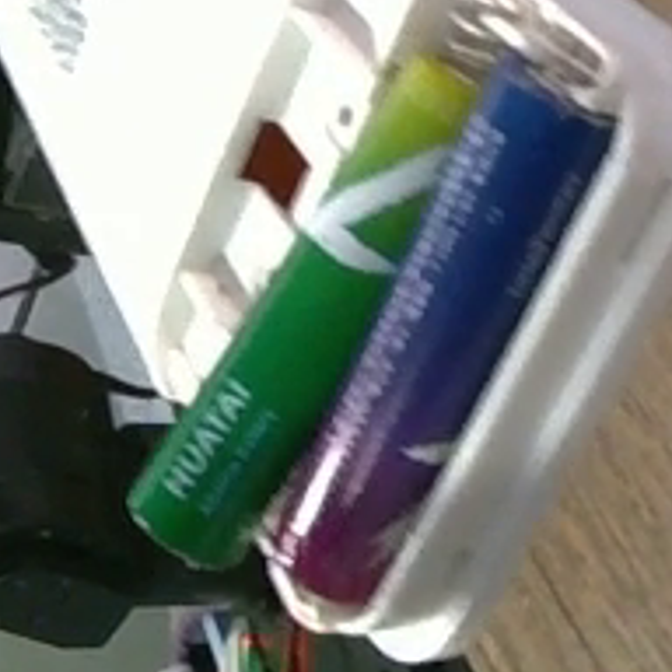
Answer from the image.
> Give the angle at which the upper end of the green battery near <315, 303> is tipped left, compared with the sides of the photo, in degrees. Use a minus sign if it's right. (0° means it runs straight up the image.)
-30
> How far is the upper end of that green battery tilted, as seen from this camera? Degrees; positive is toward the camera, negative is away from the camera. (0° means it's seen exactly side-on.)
15
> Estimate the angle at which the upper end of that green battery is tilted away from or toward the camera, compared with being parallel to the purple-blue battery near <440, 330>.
away from the camera by 9 degrees
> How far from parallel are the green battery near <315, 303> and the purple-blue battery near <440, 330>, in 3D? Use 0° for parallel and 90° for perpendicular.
11 degrees
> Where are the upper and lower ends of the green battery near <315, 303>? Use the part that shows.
<452, 66> and <171, 552>
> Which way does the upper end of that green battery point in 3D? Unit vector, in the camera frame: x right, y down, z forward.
x=0.49, y=-0.83, z=-0.27
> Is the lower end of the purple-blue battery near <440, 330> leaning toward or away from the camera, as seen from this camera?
away from the camera
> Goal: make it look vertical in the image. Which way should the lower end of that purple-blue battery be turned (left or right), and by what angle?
turn it right by 27 degrees
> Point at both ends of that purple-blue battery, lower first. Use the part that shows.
<309, 592> and <566, 78>
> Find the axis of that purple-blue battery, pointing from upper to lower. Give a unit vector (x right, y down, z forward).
x=-0.39, y=0.82, z=0.42
